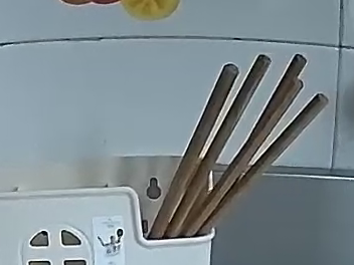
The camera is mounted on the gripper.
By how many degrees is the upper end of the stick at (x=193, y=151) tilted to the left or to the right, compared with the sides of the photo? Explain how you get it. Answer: Ends: upper (x=233, y=64); lower (x=154, y=239)
Result: Right by 24 degrees.
